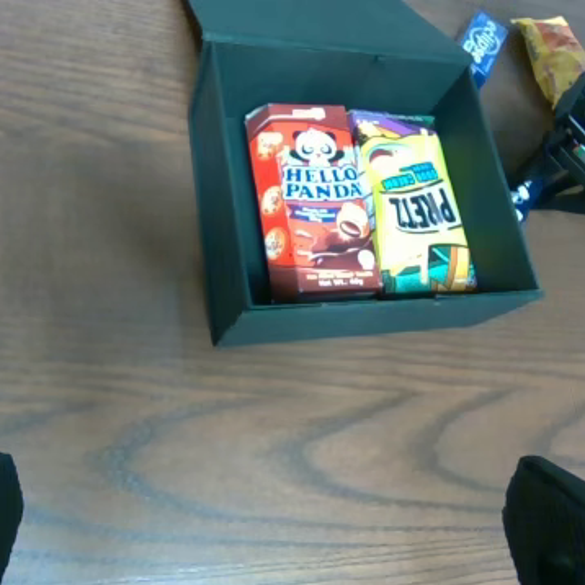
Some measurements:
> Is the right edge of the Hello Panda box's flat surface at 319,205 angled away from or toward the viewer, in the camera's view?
away
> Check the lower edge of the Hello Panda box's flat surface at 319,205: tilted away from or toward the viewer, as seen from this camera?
toward
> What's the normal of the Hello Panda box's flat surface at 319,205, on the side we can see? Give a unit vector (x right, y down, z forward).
x=0.25, y=-0.32, z=-0.91
